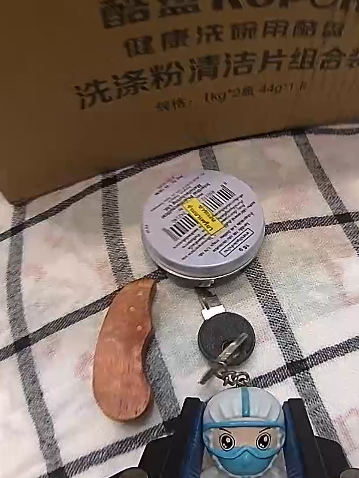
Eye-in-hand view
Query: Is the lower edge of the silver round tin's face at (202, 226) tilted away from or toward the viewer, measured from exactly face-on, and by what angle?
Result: 33° toward.
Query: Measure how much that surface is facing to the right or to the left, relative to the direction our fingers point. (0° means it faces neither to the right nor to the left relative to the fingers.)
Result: 6° right.
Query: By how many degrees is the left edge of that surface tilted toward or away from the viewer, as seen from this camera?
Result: 0°.
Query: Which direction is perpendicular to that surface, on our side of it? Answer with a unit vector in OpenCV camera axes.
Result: x=-0.05, y=-0.52, z=-0.85
